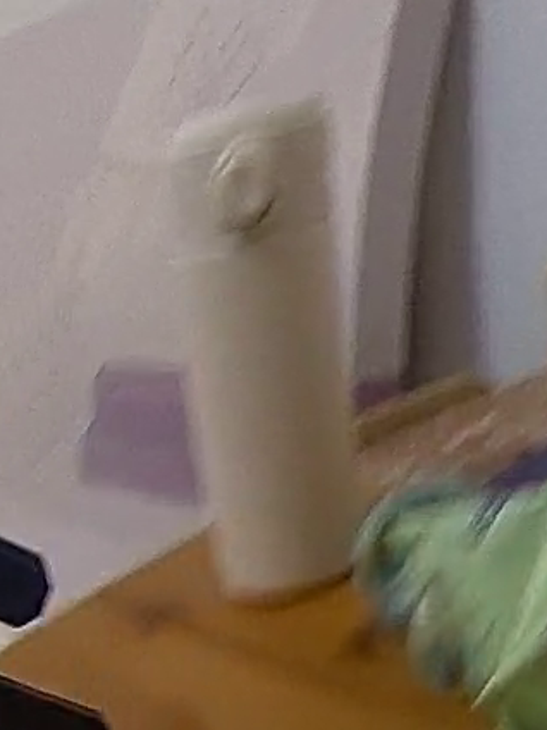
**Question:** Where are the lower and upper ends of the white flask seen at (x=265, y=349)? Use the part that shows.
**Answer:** (x=302, y=595) and (x=252, y=102)

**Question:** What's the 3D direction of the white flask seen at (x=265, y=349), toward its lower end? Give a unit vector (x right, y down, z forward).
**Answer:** [0.16, 0.95, 0.26]

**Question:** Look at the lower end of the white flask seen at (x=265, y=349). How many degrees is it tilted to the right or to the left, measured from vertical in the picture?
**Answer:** Right by 6°.

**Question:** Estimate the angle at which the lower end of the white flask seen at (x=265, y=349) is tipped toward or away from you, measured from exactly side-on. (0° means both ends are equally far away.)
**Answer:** Away by 15°.

